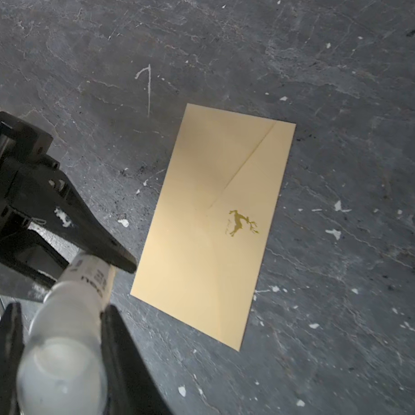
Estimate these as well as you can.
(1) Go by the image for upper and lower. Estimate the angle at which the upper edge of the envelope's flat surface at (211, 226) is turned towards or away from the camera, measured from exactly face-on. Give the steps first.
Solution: Normal (right, down, forward): x=0.01, y=-0.11, z=-0.99
Result: away by 4°
